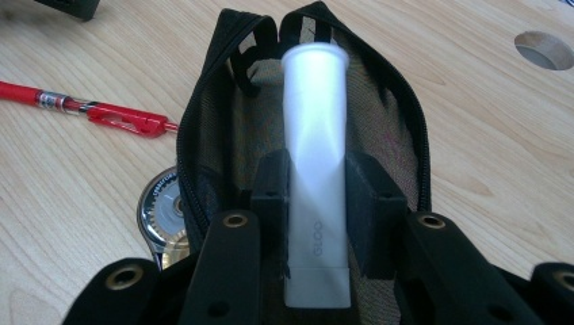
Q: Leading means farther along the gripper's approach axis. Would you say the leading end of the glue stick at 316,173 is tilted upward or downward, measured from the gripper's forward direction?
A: Upward
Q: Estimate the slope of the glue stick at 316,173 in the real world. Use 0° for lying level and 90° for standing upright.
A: 18°
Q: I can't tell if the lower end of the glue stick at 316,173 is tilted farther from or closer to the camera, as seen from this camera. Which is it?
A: Closer to the camera
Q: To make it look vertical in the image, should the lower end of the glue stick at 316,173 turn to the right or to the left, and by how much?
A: Turn it to the left by 2°
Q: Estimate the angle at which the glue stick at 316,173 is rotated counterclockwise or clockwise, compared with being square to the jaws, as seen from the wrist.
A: Counterclockwise by 1°
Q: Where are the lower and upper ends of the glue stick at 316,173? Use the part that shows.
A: 320,308 and 312,42
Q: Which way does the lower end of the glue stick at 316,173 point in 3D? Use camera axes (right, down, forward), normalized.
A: (0.01, 0.98, -0.18)
